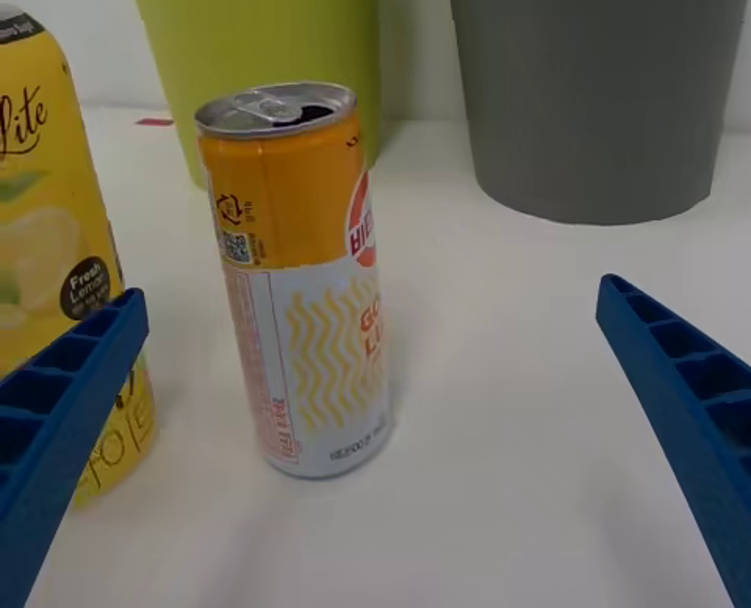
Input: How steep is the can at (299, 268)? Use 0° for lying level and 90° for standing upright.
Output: 90°.
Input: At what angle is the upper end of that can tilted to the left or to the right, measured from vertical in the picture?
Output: 8° left.
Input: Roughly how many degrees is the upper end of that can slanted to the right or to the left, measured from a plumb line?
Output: 0°.
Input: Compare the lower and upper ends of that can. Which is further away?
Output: Lower.
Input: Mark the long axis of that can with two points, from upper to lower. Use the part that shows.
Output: (272, 85) and (330, 475)
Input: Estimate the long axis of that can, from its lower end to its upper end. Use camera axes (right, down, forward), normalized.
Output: x=-0.08, y=-0.81, z=-0.58
